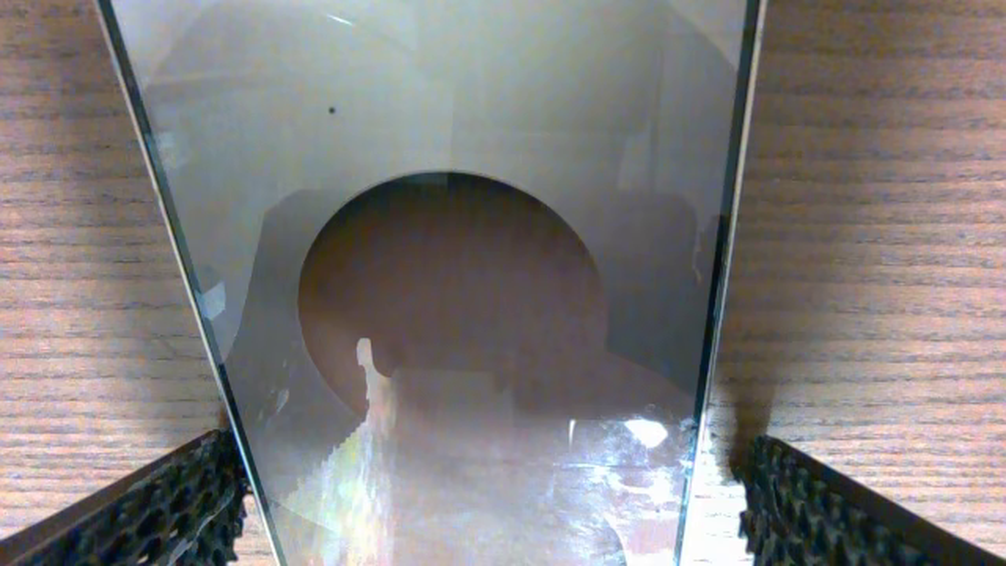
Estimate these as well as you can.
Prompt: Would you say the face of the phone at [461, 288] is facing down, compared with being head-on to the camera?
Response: Yes.

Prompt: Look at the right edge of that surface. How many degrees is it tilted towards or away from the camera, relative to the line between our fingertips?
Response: 1° away.

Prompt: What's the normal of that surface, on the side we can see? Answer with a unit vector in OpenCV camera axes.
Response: x=0.01, y=0.40, z=-0.91

